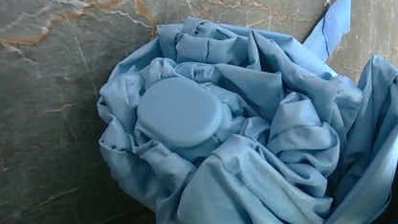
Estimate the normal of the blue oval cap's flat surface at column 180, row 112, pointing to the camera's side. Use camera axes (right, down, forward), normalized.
(-0.22, -0.43, -0.87)
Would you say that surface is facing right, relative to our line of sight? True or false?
false
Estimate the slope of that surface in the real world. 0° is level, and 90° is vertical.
69 degrees
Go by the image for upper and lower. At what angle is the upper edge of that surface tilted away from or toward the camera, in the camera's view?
27 degrees away
